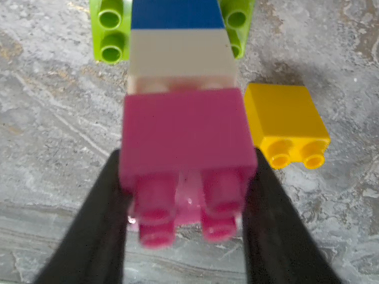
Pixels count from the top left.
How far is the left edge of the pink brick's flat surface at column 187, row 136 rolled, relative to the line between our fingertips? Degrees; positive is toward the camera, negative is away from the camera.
4
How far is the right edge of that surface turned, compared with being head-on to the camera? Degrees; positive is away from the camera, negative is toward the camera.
5
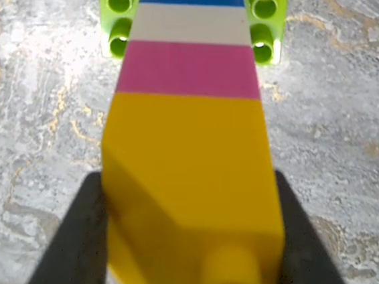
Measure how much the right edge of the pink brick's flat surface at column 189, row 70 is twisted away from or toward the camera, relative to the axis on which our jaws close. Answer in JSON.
{"direction": "away", "degrees": 2}
